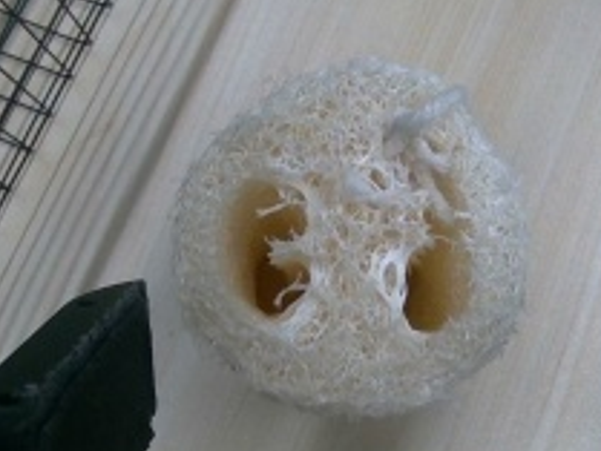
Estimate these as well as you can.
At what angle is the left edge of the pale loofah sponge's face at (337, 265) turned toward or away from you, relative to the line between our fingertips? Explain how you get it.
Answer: Normal (right, down, forward): (-0.15, -0.02, -0.99)
Line between the fingertips: (1.00, 0.00, -0.04)
Result: 6° away.
